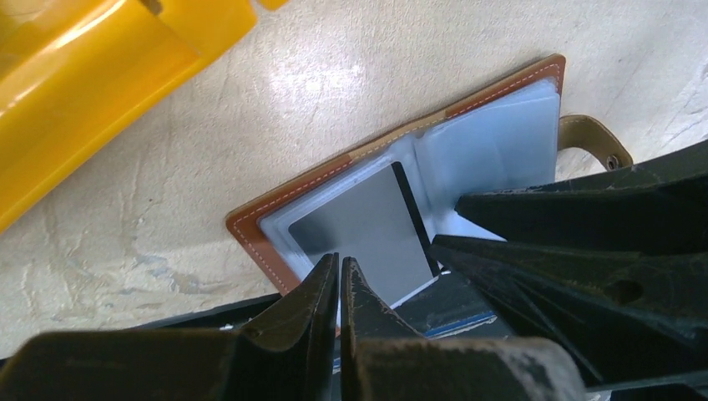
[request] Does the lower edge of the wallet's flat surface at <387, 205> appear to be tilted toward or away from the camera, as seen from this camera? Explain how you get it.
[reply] Normal (right, down, forward): x=0.34, y=0.50, z=-0.80
Result: Away.
